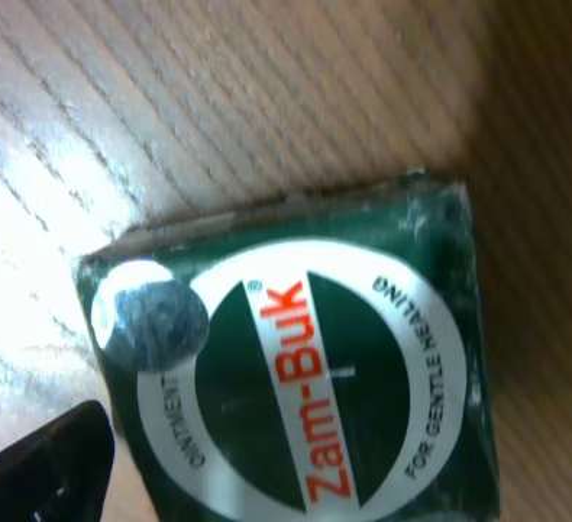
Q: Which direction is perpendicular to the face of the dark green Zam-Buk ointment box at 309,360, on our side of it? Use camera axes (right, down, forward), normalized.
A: (-0.01, 0.24, -0.97)
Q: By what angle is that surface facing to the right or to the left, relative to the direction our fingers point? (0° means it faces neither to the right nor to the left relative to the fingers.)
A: Right by 6 deg
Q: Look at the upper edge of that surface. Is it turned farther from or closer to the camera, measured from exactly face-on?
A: Closer
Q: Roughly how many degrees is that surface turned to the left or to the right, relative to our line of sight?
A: Right by 3 deg
